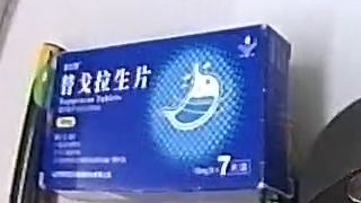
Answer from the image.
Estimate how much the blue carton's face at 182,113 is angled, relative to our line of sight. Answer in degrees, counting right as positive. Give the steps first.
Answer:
Normal (right, down, forward): (-0.61, -0.31, -0.73)
Result: -39
